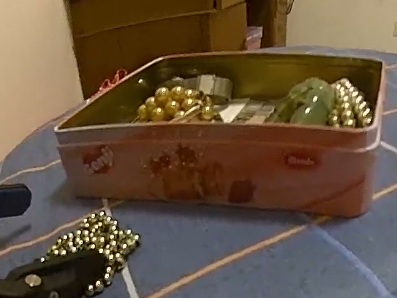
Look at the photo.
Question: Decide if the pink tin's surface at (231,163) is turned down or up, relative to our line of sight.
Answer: Down.

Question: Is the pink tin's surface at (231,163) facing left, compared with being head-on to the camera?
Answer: Yep.

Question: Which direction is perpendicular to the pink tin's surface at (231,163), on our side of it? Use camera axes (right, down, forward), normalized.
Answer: (-0.41, 0.41, -0.82)

